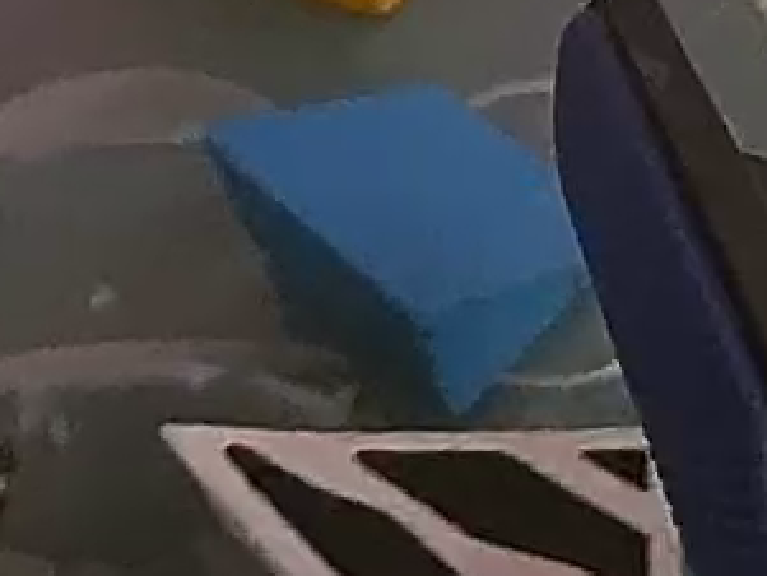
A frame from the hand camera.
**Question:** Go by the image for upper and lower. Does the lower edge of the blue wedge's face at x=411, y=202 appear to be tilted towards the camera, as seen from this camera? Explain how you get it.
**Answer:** Normal (right, down, forward): [0.36, -0.65, -0.66]
Result: Yes.

